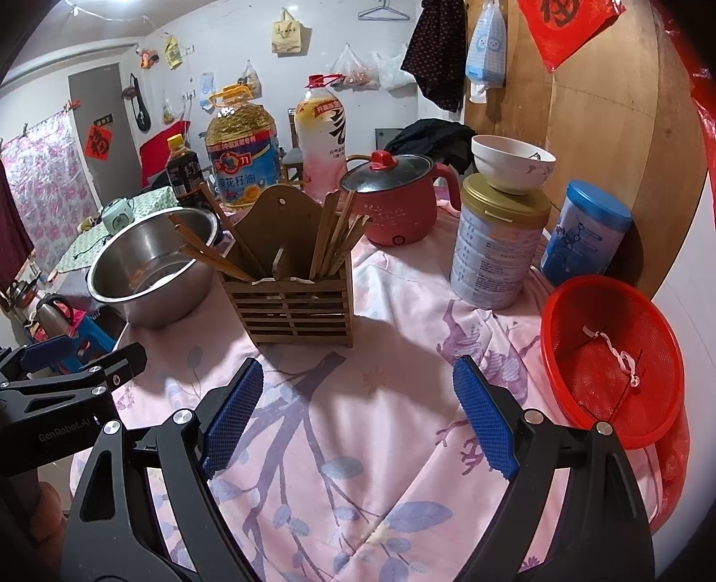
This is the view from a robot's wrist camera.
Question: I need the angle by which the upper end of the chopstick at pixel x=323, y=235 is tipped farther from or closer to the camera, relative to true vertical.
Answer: Closer by 15°

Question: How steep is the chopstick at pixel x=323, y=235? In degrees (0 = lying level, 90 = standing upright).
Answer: 69°

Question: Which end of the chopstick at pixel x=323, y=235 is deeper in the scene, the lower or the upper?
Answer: Lower

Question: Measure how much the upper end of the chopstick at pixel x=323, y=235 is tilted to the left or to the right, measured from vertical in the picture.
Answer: Right by 13°

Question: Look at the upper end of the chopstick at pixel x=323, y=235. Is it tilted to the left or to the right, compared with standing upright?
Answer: Right

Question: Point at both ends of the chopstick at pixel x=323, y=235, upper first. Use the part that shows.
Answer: x=334, y=190 and x=313, y=280

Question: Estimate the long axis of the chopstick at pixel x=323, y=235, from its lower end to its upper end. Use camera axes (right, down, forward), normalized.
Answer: (0.26, -0.55, -0.80)

